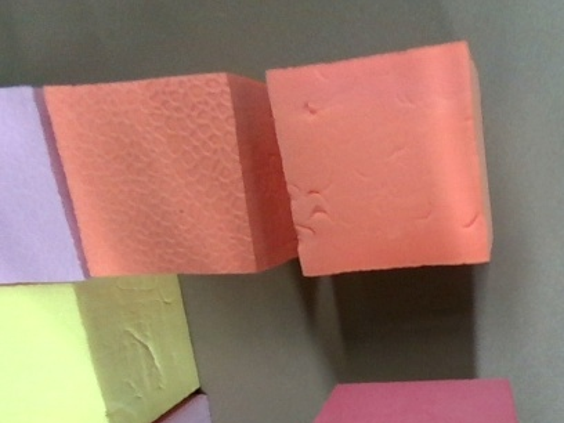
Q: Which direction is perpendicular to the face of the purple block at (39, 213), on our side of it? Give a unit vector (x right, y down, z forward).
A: [-0.41, 0.06, -0.91]
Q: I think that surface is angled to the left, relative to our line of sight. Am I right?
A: yes
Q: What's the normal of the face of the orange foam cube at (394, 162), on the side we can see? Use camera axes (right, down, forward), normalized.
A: [-0.39, 0.06, -0.92]
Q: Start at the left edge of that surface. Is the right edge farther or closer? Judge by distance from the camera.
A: closer
